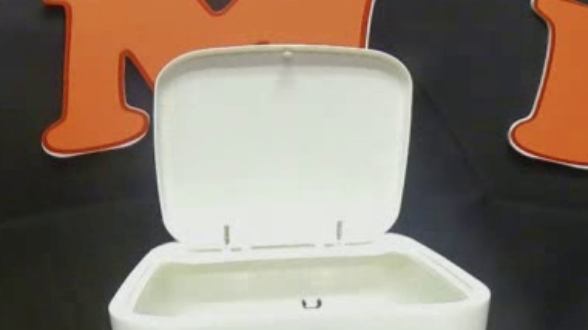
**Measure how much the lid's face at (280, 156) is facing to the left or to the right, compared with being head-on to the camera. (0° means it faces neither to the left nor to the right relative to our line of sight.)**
6 degrees to the right

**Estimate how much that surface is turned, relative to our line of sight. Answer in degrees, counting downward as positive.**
1

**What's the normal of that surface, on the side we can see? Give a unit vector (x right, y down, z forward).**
[0.14, 0.05, -0.99]

